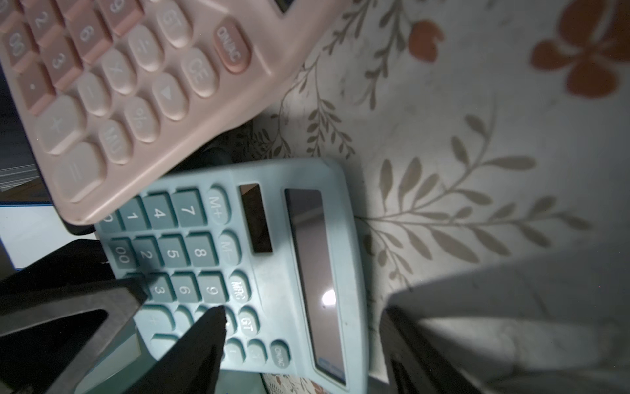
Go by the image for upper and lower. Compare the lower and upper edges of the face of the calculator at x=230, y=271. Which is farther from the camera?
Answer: Lower
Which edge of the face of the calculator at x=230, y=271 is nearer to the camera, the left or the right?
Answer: Right
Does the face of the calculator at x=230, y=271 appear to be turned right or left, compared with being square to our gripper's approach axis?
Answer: Left
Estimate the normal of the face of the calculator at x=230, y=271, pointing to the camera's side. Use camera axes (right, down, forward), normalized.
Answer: x=-0.16, y=0.30, z=-0.94
